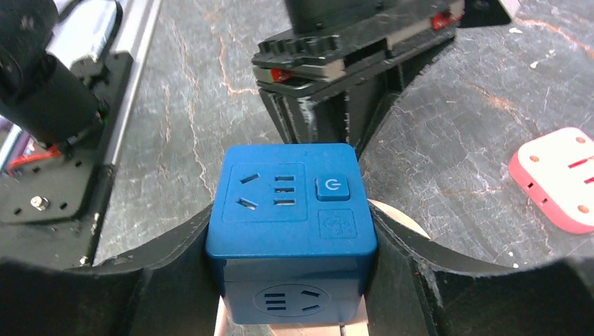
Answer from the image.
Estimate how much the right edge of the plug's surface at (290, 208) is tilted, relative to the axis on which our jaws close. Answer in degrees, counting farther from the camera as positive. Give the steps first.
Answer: Normal (right, down, forward): x=0.01, y=-0.64, z=-0.77
Line between the fingertips: x=1.00, y=0.00, z=0.00
Result: 1
